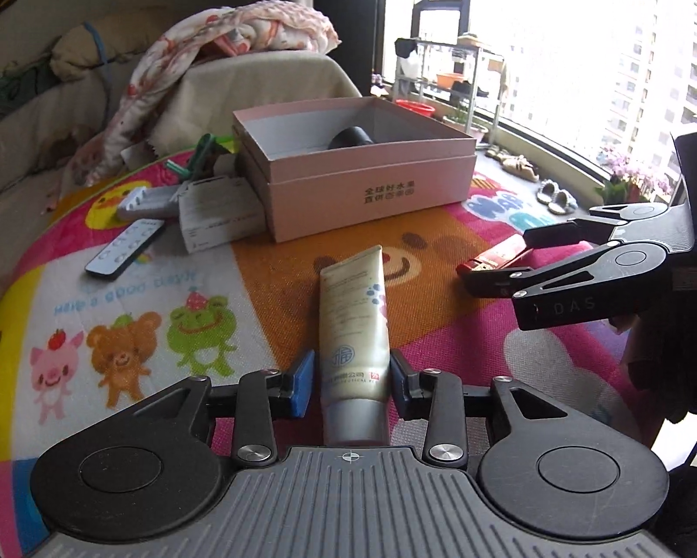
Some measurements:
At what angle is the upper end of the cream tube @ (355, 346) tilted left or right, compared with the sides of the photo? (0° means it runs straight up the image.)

Right by 1 degree.

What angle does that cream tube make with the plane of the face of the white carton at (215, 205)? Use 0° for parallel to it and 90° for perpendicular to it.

1 degree.

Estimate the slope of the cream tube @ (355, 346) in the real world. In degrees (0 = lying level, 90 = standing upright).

2 degrees.

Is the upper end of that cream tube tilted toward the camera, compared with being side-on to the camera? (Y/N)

N

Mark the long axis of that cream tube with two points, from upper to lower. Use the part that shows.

(356, 245) and (352, 446)

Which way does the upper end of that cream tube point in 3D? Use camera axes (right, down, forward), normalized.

(0.03, -0.70, 0.71)

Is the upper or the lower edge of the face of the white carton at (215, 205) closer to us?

Lower.

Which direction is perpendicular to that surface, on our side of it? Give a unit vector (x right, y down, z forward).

(0.07, -0.73, -0.68)

